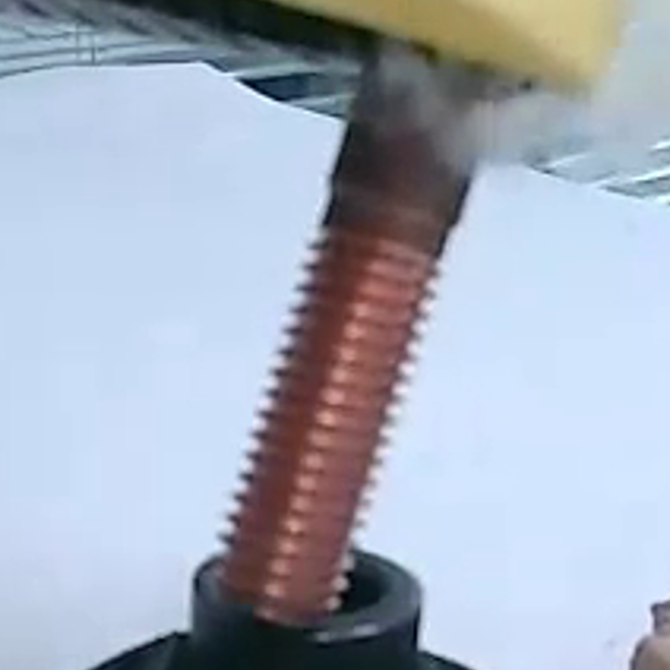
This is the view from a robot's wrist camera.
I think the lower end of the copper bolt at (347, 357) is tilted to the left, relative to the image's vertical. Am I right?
Yep.
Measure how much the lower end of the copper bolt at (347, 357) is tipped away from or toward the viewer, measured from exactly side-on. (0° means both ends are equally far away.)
16 deg away from the viewer.
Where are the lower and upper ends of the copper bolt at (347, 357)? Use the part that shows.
(271, 618) and (426, 88)
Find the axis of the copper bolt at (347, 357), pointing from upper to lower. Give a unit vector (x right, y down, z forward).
[-0.27, 0.93, 0.25]
